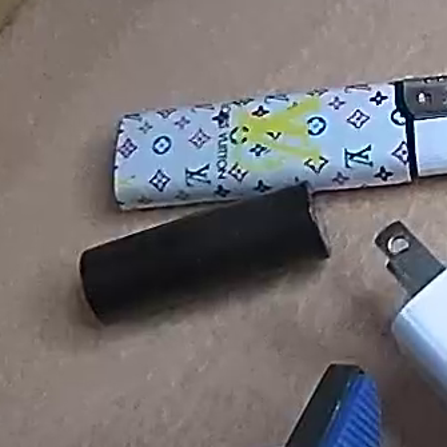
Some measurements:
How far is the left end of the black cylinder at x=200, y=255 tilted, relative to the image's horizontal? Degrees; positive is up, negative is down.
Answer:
-16
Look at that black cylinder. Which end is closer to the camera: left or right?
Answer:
right
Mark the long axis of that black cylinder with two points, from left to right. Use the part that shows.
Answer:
x=80, y=290 and x=321, y=221
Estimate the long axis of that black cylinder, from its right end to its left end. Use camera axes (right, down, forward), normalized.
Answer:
(-0.94, 0.27, 0.20)
